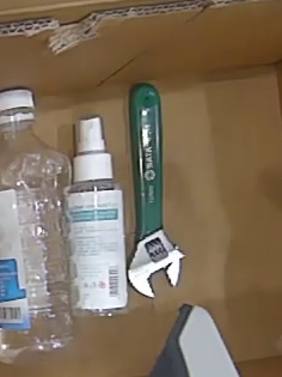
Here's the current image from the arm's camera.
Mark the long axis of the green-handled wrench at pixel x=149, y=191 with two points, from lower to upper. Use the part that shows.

x=156, y=296 and x=140, y=84

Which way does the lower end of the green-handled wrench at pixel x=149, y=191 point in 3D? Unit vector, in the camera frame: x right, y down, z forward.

[0.10, 1.00, 0.01]

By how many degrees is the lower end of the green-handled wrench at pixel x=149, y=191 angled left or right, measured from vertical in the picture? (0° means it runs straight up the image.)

Right by 4°.

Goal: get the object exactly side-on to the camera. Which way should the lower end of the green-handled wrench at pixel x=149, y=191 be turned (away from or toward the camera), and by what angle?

Turn it toward the camera by 1°.

